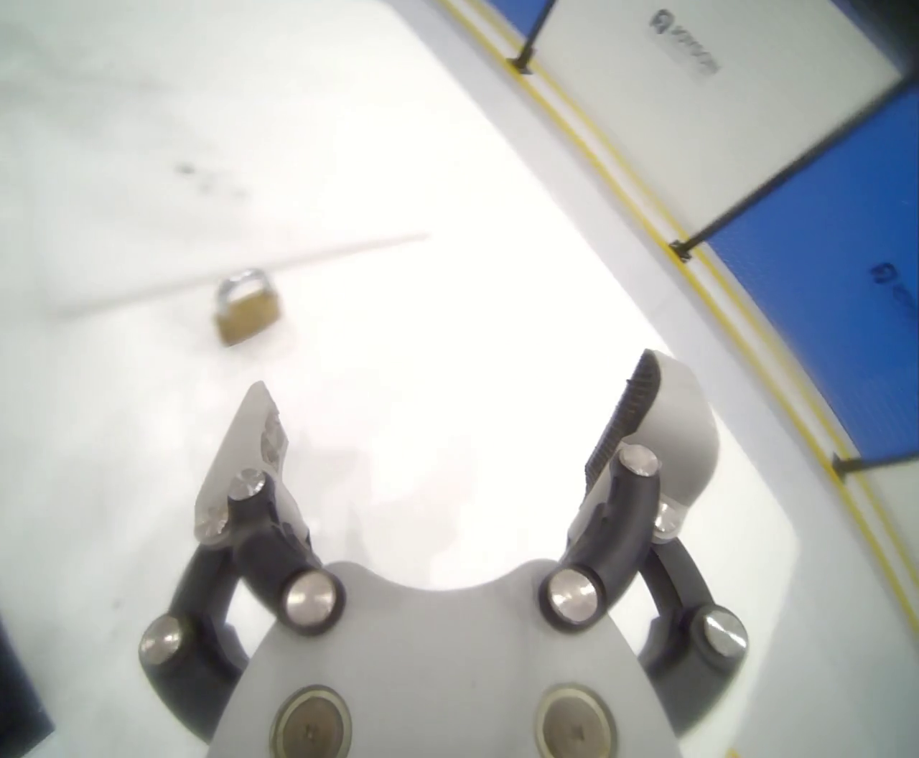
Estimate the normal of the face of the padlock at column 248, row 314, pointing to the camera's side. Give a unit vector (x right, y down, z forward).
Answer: x=0.68, y=0.73, z=-0.06
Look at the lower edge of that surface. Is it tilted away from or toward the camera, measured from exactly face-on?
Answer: Away.
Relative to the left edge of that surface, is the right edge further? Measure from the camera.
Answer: Yes.
